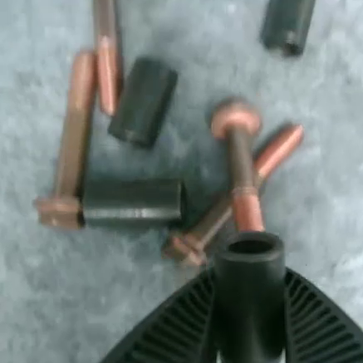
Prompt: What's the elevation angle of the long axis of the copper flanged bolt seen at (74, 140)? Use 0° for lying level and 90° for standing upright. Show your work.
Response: Ends: upper (89, 50); lower (59, 227)
Axis, lower to upper (right, down, forward): x=0.11, y=-0.97, z=0.22
Up: x=-0.13, y=-0.24, z=-0.96
Result: 1°

